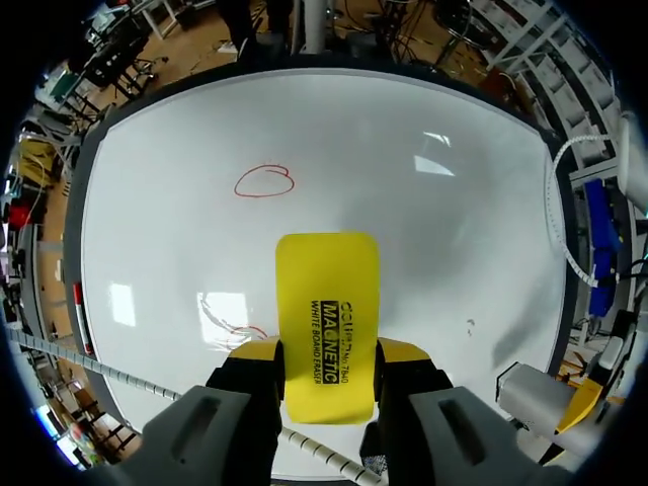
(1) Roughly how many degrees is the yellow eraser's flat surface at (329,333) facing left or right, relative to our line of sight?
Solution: left by 1 degree
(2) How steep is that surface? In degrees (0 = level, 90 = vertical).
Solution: 4 degrees
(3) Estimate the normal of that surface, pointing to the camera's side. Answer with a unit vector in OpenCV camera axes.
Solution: (-0.05, -0.09, -1.00)
